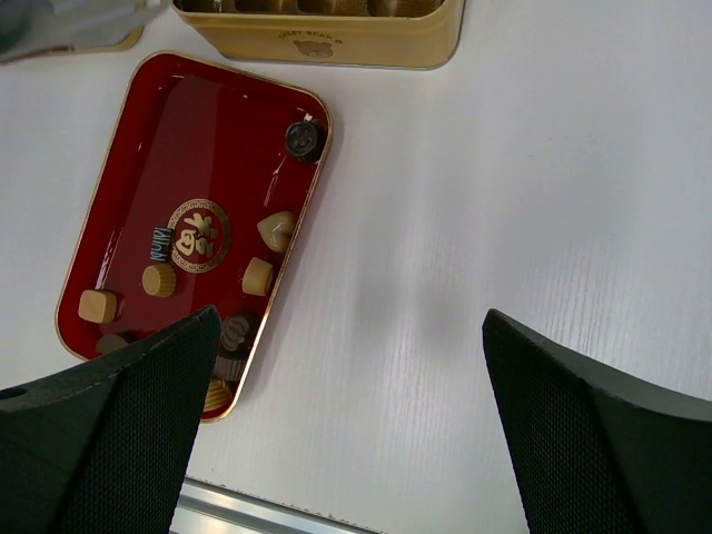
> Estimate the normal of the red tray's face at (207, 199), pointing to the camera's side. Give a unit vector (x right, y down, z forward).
(-0.25, -0.02, -0.97)
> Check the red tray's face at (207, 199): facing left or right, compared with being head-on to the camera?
Left.
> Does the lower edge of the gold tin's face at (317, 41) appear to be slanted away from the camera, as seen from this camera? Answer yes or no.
Yes.
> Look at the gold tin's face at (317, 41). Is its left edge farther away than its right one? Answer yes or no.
Yes.
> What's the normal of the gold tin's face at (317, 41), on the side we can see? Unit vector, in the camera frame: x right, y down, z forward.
(-0.17, 0.99, 0.01)
